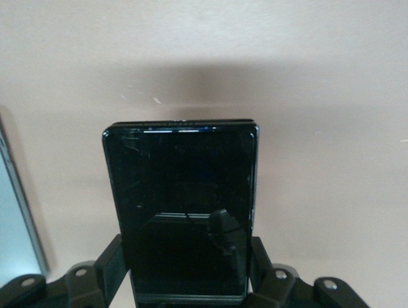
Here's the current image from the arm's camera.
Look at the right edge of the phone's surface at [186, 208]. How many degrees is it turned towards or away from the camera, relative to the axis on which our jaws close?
3 degrees towards the camera.
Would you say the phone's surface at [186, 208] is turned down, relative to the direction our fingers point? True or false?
True.
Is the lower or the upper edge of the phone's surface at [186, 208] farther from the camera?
The lower edge.
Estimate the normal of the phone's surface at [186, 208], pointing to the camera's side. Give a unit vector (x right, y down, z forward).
[-0.05, 0.35, -0.94]
